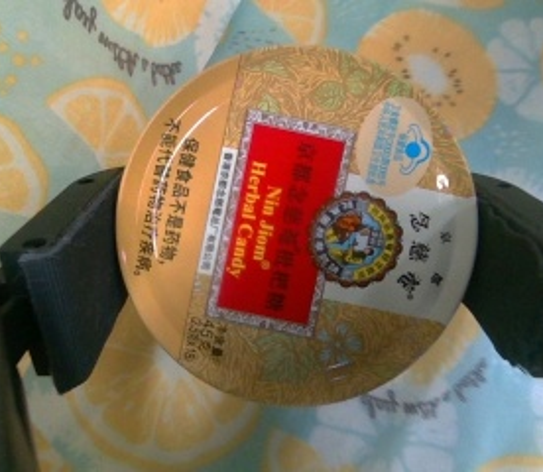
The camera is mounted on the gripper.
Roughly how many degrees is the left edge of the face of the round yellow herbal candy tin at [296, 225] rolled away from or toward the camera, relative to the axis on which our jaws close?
1° toward the camera

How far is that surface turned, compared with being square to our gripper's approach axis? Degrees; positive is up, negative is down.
17

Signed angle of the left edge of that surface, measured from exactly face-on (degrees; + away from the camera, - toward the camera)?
-6

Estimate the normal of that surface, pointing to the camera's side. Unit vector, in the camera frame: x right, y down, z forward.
(0.05, 0.01, -1.00)

